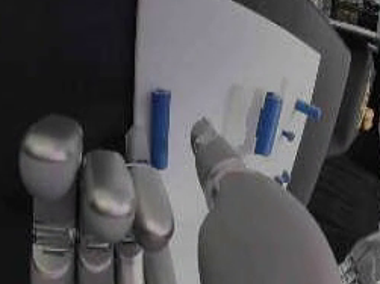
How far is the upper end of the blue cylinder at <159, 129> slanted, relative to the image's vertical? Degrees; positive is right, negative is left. 1
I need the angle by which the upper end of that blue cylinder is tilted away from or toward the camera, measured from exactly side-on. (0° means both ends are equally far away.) 19 degrees toward the camera
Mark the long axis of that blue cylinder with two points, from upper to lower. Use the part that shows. <160, 89> and <159, 168>
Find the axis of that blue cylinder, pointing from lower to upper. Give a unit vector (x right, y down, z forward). x=0.07, y=-0.93, z=-0.35
